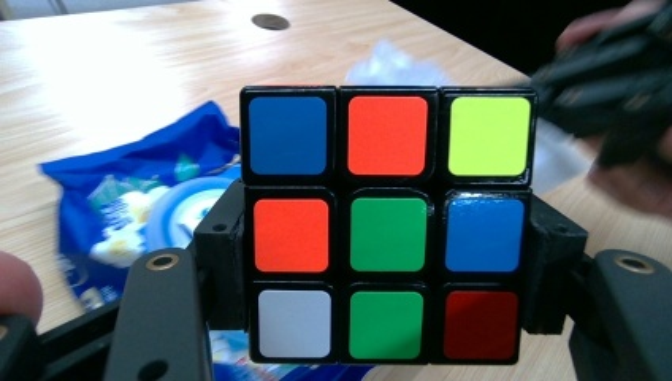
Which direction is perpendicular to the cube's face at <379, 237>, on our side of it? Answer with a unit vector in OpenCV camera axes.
x=-0.07, y=0.07, z=-0.99

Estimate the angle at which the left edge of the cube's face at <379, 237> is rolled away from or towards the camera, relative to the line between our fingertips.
Away by 4 deg

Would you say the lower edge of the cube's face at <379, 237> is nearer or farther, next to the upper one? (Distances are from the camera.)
Farther

